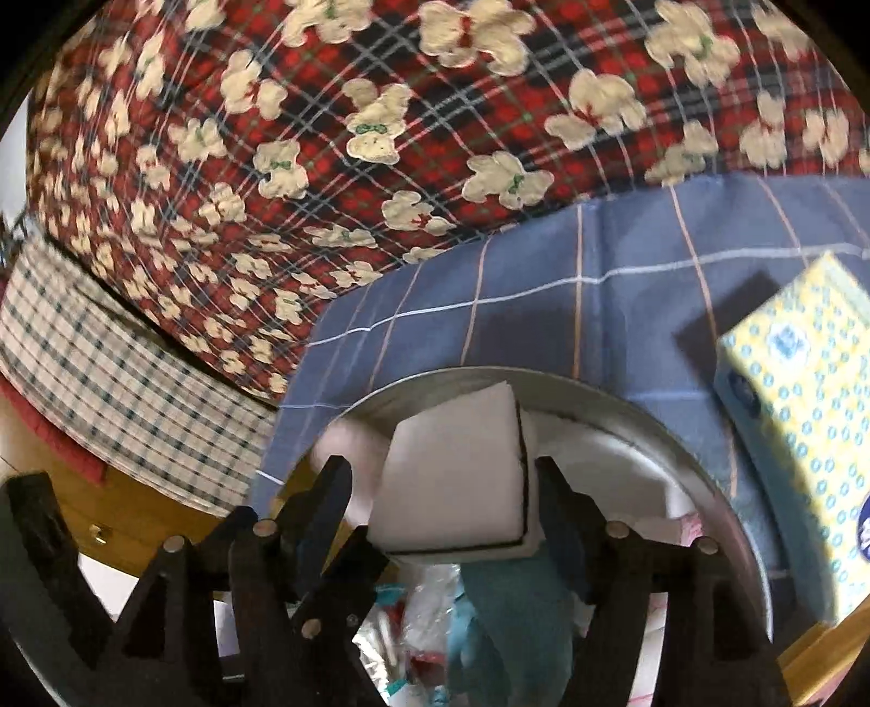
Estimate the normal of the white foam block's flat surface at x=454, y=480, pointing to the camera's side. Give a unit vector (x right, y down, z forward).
[-0.49, -0.67, -0.56]

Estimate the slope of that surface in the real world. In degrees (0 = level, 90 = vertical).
12°

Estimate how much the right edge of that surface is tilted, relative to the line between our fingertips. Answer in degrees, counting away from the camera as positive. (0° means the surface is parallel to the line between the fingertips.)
-29

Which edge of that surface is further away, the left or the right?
left

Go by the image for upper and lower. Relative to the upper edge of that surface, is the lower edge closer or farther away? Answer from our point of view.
closer

